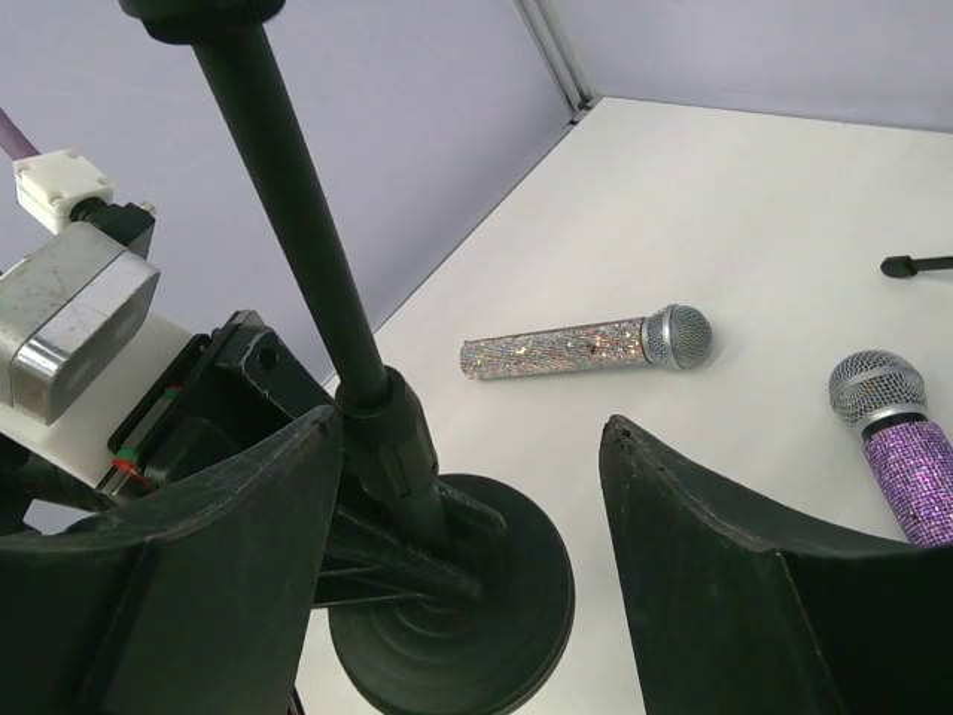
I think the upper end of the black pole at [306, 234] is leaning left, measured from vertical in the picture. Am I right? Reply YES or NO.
YES
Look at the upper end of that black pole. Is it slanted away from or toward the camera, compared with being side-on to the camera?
Toward.
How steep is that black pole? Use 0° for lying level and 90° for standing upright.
67 degrees.
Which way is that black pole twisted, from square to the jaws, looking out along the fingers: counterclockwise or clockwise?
Counterclockwise.
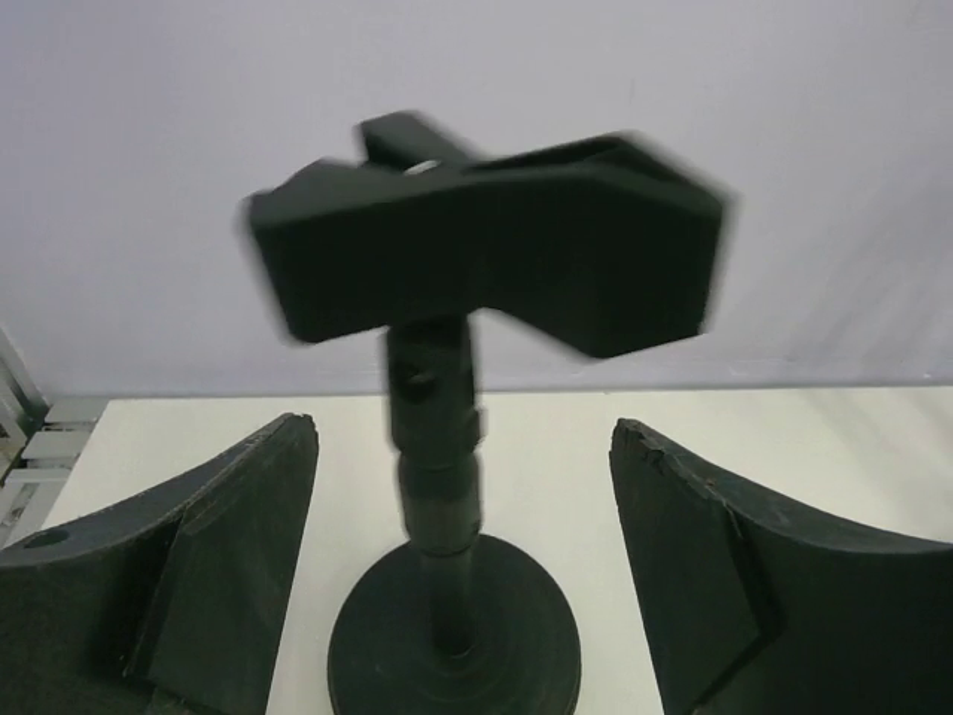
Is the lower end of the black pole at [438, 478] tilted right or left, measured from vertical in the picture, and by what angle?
5 degrees right.
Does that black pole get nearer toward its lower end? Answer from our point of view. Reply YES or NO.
NO
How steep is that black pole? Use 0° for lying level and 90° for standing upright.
86 degrees.
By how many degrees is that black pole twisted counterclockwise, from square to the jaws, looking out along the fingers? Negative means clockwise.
1
